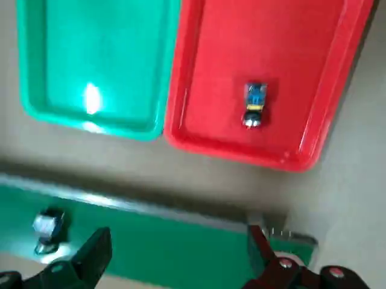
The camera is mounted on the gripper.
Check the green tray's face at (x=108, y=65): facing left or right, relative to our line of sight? Left
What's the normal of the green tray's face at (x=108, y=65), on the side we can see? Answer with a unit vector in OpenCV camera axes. [-0.12, 0.25, -0.96]
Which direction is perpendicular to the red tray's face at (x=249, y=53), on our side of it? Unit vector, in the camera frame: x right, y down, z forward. [-0.11, 0.25, -0.96]
